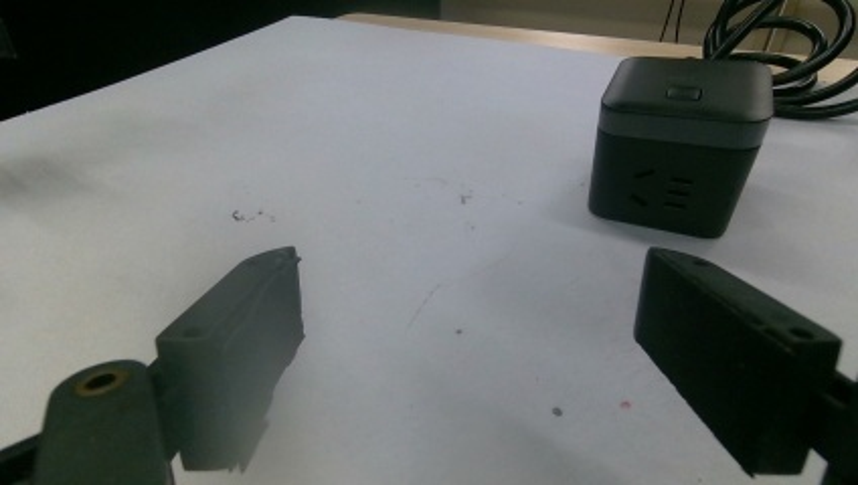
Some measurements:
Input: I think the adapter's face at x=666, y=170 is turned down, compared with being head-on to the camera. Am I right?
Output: yes
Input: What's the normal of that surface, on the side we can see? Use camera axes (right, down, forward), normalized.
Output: x=-0.46, y=0.61, z=-0.64
